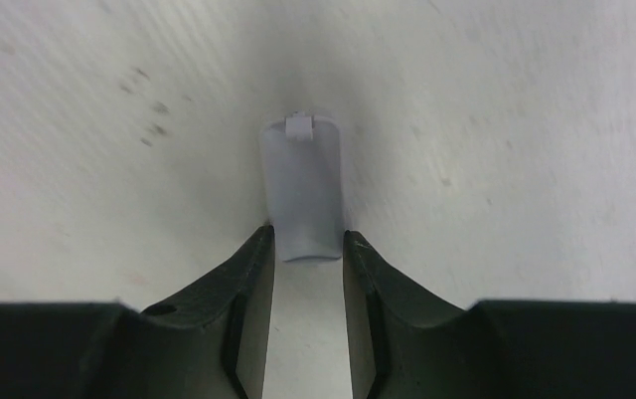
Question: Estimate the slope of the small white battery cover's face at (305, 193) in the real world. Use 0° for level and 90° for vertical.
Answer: 1 deg

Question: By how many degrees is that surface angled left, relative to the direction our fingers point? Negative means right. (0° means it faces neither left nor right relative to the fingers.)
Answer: -4

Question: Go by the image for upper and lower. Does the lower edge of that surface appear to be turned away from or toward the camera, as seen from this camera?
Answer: away from the camera

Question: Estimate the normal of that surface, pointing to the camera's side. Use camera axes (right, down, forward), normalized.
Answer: (0.07, 0.54, -0.84)

